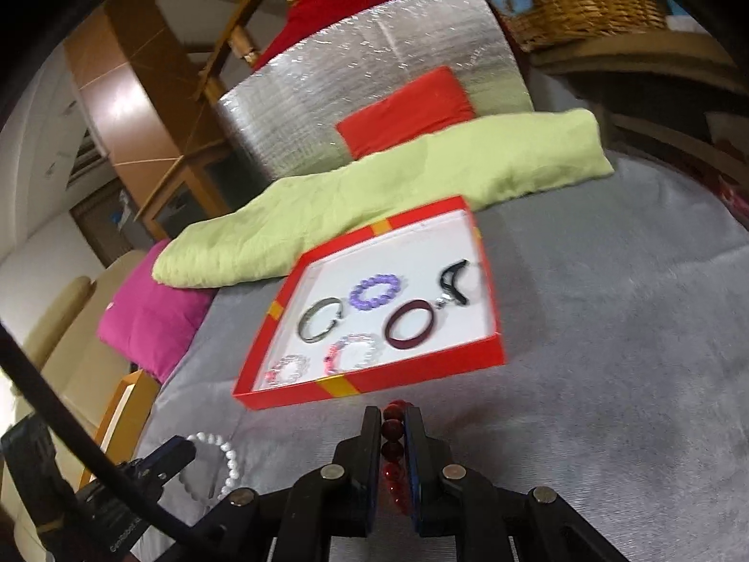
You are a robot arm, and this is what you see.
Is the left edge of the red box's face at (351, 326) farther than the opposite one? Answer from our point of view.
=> Yes
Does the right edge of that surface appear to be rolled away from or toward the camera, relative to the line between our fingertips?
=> Toward the camera
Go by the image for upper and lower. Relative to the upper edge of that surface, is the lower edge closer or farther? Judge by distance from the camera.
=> Closer
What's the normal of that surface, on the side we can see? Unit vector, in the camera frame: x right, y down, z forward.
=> [-0.46, -0.75, -0.47]
